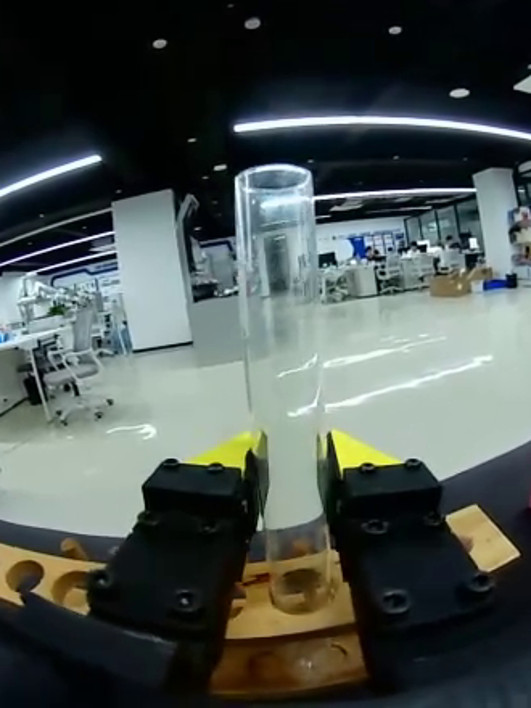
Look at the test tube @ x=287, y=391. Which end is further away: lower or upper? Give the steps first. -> Ends: lower x=303, y=612; upper x=276, y=164
Axis, upper to lower (right, down, forward): (0.05, 1.00, 0.07)
Result: lower
